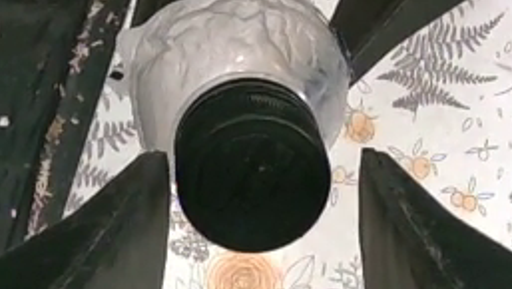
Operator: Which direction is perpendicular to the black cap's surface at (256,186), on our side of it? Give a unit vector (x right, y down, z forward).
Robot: (0.10, 0.40, -0.91)
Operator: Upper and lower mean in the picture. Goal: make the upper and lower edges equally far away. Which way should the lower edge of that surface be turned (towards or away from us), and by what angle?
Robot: Turn it 27° towards us.
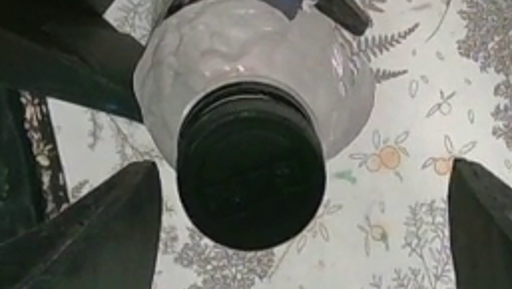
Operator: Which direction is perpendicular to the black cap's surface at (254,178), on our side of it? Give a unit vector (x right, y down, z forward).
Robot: (0.06, 0.16, -0.99)
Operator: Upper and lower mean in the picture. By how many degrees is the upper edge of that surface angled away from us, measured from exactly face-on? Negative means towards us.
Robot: -12
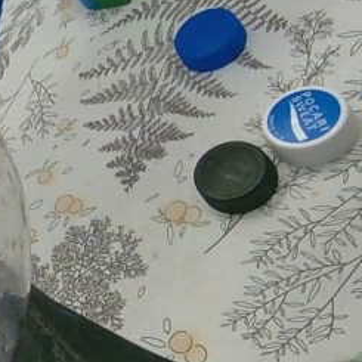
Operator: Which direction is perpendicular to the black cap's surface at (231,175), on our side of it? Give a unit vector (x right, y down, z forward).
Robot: (-0.34, -0.42, -0.84)
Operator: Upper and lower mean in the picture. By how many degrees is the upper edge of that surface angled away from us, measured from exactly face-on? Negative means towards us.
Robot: 26
